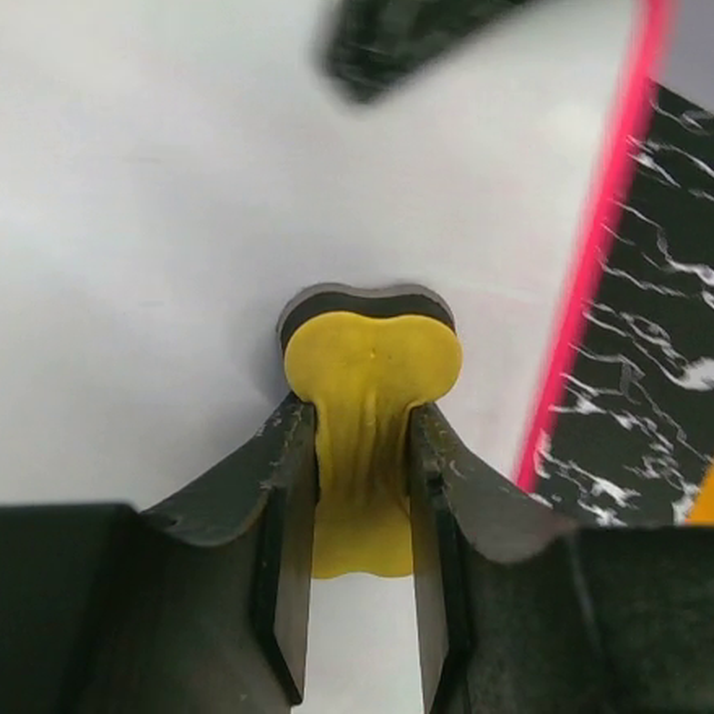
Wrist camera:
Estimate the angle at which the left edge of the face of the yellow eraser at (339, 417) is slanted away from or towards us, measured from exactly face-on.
5° towards us
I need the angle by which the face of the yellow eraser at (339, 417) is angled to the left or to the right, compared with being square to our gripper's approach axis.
8° to the right
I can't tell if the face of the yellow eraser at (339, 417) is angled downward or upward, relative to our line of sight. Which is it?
Downward
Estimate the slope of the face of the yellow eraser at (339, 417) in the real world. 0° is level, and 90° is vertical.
48°
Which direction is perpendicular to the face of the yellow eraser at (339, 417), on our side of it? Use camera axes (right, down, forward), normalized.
(0.10, 0.45, -0.89)
